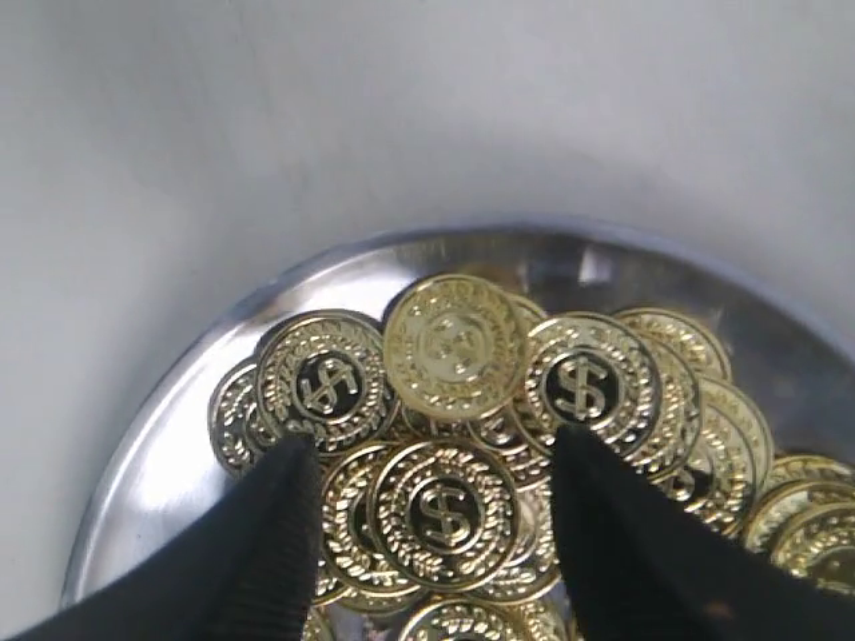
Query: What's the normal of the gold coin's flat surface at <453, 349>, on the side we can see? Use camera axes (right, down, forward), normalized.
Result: [-0.17, -0.12, -0.98]
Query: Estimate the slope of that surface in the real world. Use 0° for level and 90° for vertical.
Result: 4°
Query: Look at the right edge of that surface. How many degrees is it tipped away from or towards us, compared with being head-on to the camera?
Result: 8° towards us
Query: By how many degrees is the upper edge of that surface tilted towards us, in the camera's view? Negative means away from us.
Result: -4
